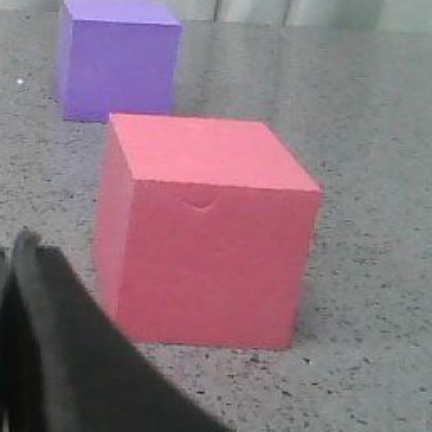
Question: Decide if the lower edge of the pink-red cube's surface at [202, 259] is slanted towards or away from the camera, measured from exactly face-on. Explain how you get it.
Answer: Normal (right, down, forward): x=0.21, y=0.47, z=-0.86
Result: Away from the camera

